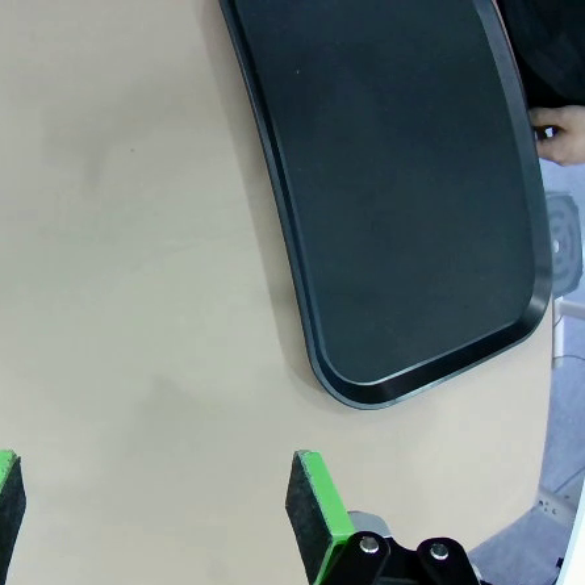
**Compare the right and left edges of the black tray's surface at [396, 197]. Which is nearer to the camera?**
Left.

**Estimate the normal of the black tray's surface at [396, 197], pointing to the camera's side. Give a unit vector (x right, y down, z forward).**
x=0.41, y=0.10, z=-0.91

